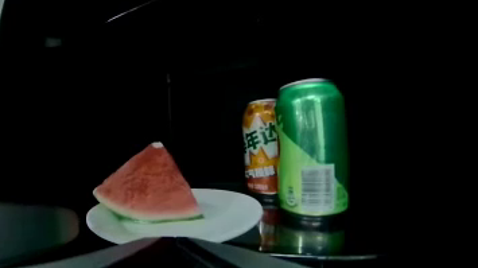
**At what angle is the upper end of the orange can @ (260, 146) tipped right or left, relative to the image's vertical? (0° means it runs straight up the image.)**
left by 3 degrees

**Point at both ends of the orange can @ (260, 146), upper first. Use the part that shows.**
(257, 99) and (261, 194)

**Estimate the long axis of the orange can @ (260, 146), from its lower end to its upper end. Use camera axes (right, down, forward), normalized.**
[-0.05, -1.00, 0.04]

